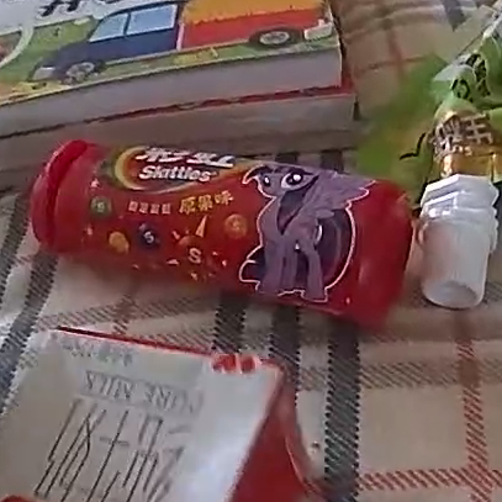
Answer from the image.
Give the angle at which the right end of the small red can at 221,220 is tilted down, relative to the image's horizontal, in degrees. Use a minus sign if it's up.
10
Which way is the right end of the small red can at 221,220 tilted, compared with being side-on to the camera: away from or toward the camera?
toward the camera
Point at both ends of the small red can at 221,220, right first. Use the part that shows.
408,259 and 31,191
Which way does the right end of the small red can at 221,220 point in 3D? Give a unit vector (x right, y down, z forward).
x=0.89, y=0.17, z=-0.41
